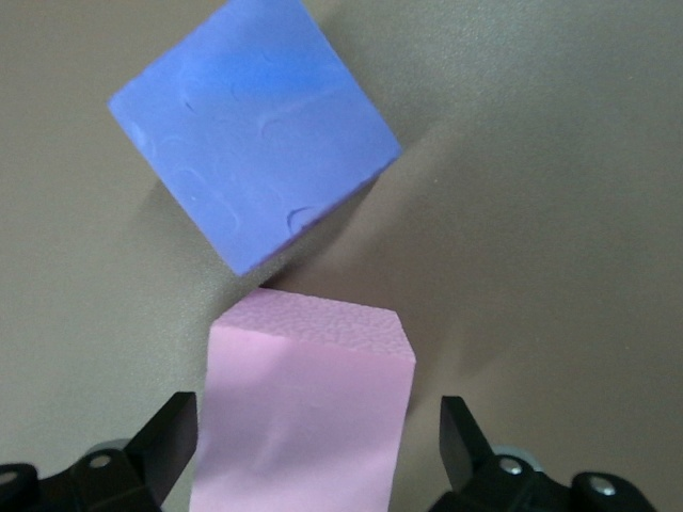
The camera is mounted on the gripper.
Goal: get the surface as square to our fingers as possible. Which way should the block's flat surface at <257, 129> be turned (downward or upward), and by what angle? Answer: turn it upward by 2°
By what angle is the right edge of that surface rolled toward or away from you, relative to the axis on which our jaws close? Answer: away from me by 2°
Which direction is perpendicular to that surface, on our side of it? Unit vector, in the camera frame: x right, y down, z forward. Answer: (0.02, 0.12, -0.99)
